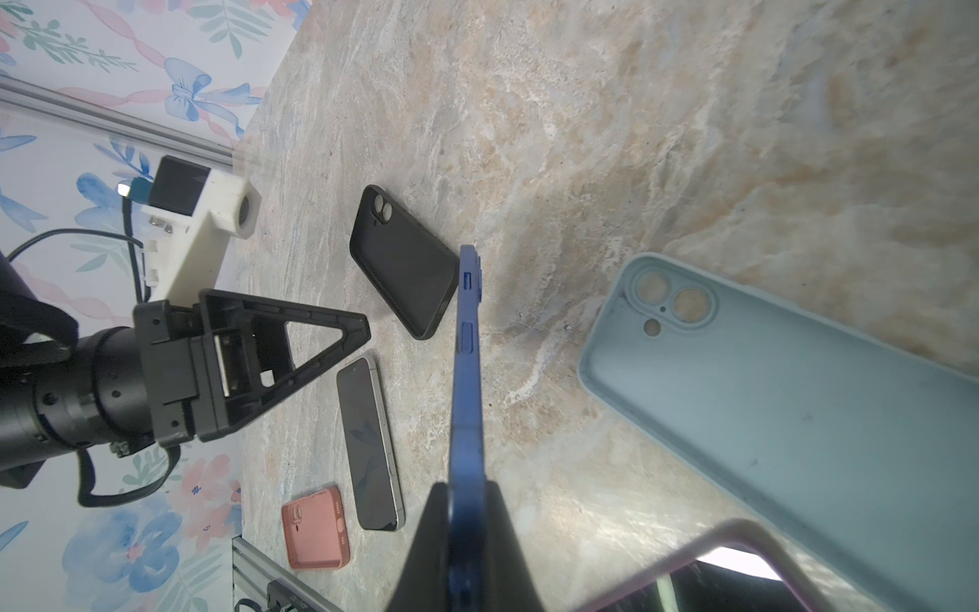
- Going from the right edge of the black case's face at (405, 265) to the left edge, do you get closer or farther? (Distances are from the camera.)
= farther
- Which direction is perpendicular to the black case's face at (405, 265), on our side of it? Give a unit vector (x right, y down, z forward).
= [-0.64, -0.03, -0.77]
